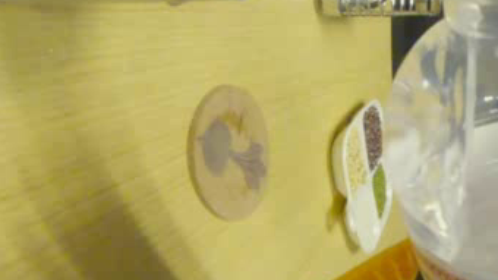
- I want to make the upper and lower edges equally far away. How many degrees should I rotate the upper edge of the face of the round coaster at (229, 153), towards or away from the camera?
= turn it 4 degrees away from the camera
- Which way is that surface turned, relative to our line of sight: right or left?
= right
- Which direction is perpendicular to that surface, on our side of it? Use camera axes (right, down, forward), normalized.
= x=0.84, y=0.03, z=-0.54
